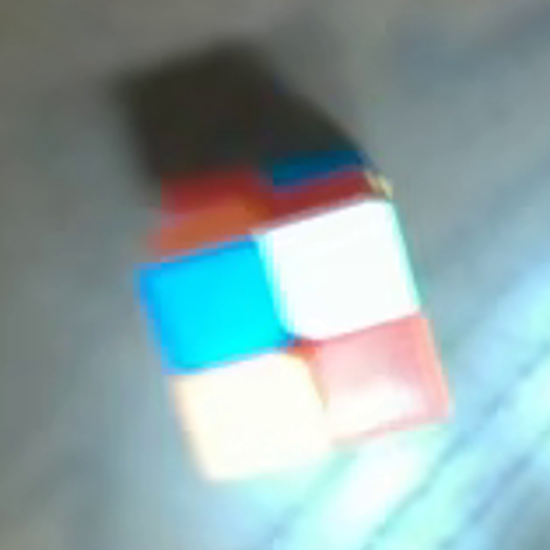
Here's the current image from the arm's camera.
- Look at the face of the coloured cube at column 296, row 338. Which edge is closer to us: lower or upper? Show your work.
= Normal (right, down, forward): x=0.06, y=0.34, z=-0.94
Result: upper
